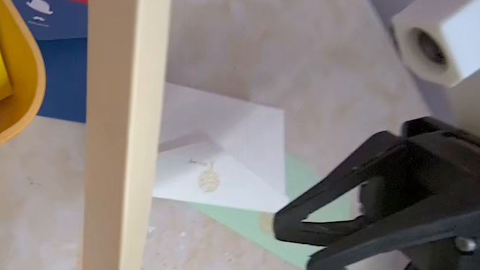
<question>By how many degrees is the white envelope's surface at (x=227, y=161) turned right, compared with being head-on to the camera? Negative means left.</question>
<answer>40</answer>
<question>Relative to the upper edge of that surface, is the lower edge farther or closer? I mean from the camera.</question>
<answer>Closer.</answer>
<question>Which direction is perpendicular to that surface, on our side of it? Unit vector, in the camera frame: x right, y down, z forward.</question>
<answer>x=0.64, y=-0.31, z=-0.70</answer>
